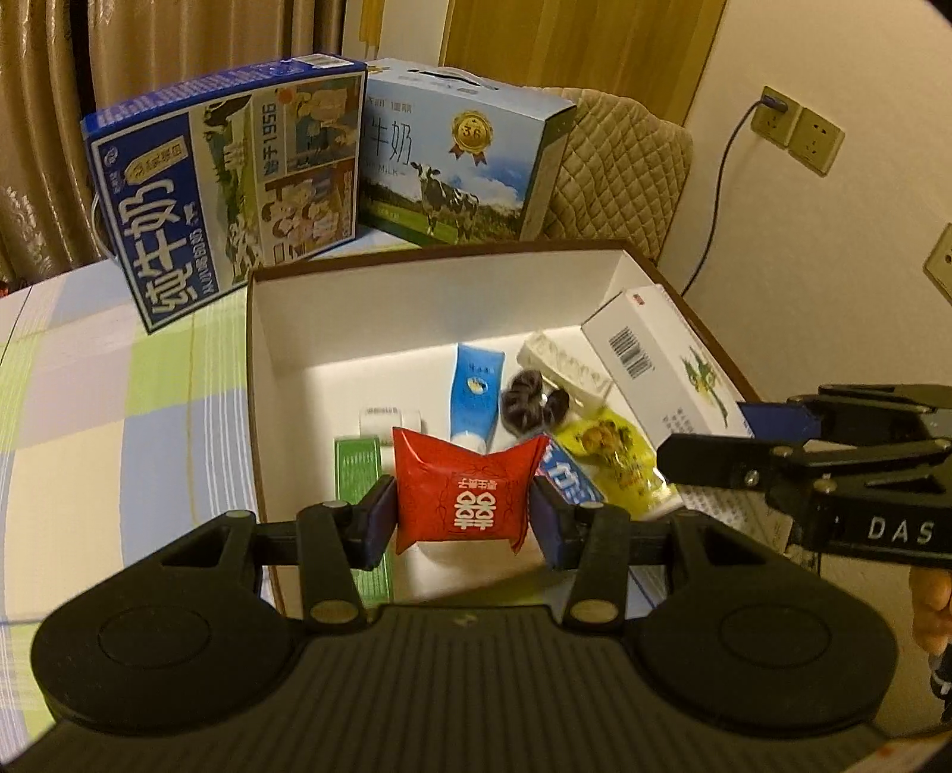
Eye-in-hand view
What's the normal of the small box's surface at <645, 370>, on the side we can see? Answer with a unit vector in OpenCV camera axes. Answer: x=-0.63, y=0.18, z=-0.76
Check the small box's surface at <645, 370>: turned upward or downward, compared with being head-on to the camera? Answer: down
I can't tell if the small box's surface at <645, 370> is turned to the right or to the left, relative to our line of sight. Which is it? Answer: left
